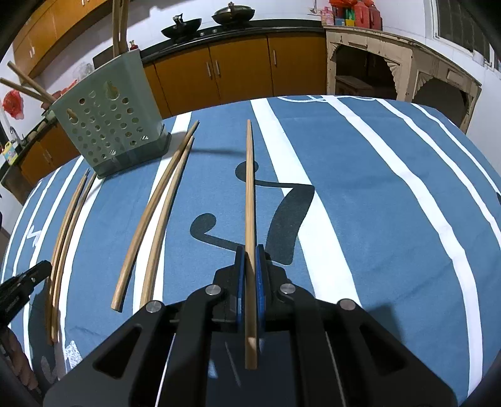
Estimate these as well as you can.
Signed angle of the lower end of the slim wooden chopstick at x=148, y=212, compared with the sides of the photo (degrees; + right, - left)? -24
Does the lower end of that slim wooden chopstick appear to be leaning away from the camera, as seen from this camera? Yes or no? no
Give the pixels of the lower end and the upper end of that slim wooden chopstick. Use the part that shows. x=115, y=310 and x=198, y=120
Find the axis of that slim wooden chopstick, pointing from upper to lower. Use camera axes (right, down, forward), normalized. [-0.10, 0.78, -0.61]
